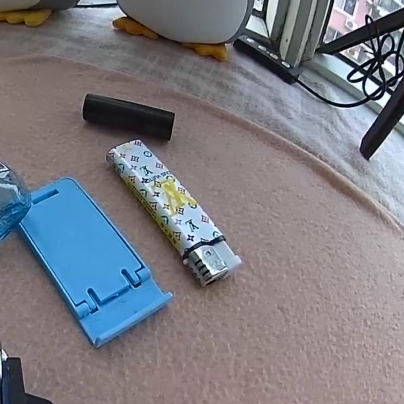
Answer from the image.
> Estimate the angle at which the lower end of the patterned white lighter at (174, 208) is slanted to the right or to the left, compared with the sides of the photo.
37° right
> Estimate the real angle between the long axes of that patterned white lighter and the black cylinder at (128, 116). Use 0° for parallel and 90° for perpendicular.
44°
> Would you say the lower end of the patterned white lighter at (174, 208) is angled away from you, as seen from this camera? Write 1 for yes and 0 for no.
0
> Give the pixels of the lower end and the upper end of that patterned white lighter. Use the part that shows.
(223, 279) and (119, 142)
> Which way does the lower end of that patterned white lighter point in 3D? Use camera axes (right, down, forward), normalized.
(0.59, 0.72, -0.36)
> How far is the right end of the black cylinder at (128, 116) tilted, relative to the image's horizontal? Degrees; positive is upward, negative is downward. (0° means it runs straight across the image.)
-14
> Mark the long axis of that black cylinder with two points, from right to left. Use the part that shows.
(173, 128) and (82, 106)
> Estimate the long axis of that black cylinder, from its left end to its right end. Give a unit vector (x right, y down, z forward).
(0.94, 0.29, 0.15)
